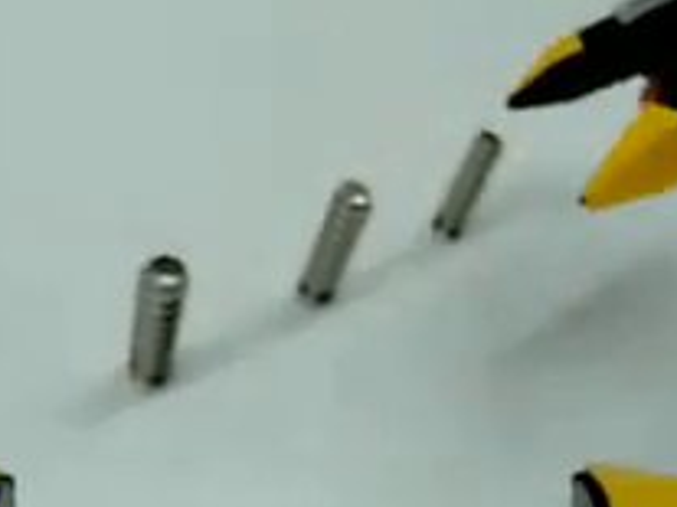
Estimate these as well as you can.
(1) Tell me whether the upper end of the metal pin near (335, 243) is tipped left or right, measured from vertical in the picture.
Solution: right
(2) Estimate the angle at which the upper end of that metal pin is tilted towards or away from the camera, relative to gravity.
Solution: away by 1°
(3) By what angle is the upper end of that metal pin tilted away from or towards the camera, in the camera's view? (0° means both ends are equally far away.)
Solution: towards by 42°
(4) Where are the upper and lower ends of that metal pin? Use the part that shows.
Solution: (358, 182) and (311, 303)
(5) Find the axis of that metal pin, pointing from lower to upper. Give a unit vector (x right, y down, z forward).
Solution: [0.27, -0.69, -0.67]
